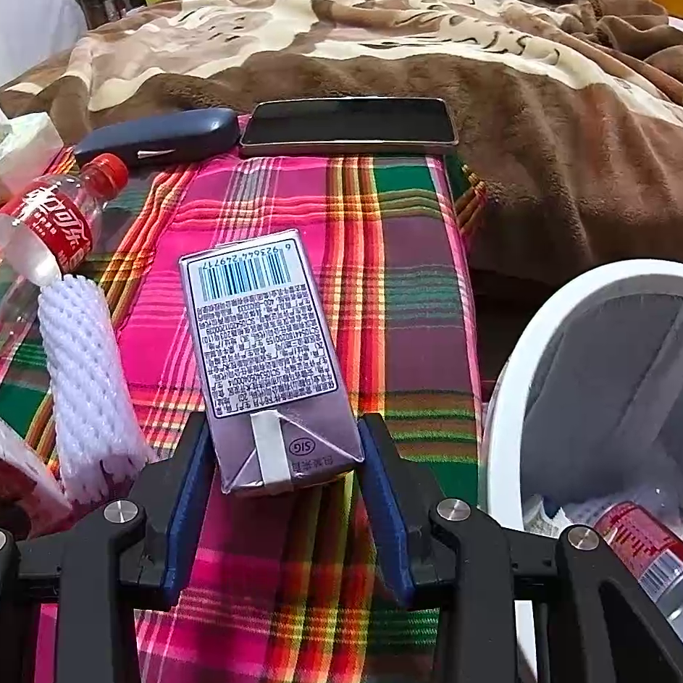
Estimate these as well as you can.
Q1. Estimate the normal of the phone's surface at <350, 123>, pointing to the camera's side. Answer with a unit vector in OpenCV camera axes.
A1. [-0.05, -0.53, -0.85]

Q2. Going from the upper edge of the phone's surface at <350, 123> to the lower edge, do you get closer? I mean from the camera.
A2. yes

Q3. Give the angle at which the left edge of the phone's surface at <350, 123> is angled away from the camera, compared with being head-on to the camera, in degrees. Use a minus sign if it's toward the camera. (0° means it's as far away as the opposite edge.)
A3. 7

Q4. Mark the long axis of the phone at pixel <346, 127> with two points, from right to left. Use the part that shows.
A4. <457, 131> and <236, 130>

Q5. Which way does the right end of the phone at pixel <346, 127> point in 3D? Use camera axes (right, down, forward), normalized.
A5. [0.99, 0.07, -0.10]

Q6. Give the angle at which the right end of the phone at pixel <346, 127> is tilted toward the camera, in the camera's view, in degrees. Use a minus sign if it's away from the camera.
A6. 6

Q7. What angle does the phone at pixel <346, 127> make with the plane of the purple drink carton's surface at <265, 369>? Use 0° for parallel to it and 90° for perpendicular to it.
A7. 9°

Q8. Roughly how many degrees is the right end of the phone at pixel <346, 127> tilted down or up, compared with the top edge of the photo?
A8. 0°

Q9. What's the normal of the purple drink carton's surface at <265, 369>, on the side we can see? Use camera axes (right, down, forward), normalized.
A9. [0.08, -0.34, -0.94]

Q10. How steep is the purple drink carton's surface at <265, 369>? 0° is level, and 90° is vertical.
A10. 19°

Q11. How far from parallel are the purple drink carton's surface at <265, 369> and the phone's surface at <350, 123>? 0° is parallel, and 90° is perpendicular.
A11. 14°

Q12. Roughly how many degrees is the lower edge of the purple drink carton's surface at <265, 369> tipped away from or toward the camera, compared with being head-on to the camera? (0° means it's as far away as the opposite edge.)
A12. toward by 17°

